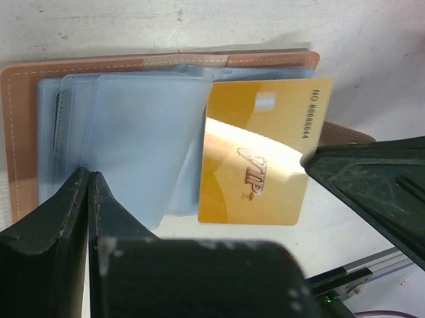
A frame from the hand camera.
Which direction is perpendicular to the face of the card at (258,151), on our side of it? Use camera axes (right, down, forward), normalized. [0.20, 0.50, -0.84]
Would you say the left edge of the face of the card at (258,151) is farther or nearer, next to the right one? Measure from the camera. nearer
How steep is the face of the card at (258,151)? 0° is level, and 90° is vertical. 26 degrees
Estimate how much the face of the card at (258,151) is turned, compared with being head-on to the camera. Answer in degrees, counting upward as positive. -30
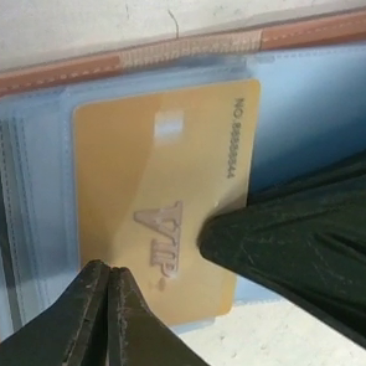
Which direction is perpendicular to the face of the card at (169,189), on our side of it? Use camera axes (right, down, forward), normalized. [0.43, 0.46, -0.78]
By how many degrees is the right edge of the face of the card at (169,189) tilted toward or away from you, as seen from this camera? away by 28 degrees
